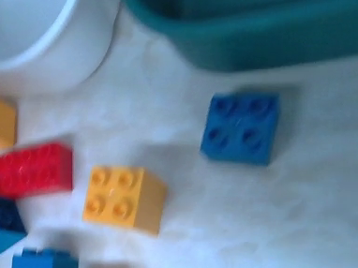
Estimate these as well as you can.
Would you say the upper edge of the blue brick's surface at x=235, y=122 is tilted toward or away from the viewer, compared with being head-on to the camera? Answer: Away.
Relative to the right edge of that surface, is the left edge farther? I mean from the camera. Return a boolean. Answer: True
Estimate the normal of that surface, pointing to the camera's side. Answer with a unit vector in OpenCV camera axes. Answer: x=-0.26, y=-0.33, z=-0.91
